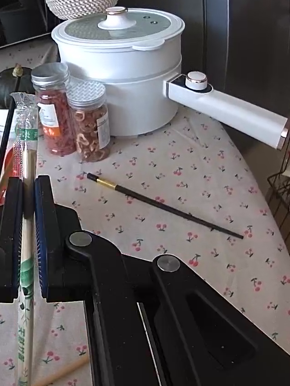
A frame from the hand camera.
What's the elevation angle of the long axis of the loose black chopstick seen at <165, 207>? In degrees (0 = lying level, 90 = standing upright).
0 degrees
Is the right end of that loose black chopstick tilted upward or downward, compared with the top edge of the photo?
Downward
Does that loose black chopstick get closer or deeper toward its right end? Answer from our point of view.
Closer
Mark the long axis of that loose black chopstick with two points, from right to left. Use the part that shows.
<243, 237> and <86, 174>
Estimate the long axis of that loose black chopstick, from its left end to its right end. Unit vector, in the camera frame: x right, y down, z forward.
(0.89, 0.37, -0.26)
